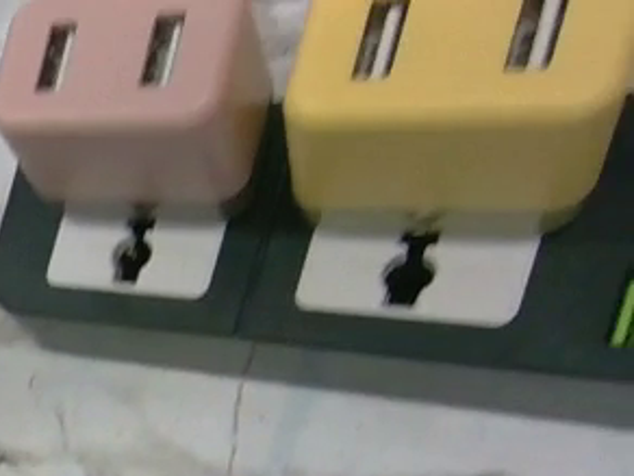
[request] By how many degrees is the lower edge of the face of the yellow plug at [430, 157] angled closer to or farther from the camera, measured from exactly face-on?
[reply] farther by 63°
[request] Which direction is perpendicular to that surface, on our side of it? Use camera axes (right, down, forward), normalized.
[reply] (-0.16, 0.90, -0.39)
